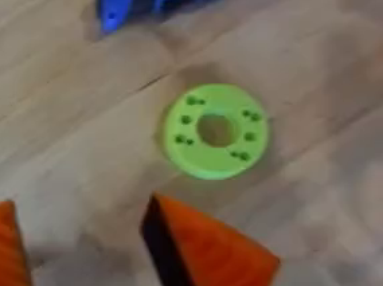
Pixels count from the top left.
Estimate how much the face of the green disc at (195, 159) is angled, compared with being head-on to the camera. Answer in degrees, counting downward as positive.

-19

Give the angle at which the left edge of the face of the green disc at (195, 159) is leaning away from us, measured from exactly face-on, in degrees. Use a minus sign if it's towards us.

-18

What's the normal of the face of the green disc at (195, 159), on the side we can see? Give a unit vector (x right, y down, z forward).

x=0.29, y=-0.34, z=-0.89

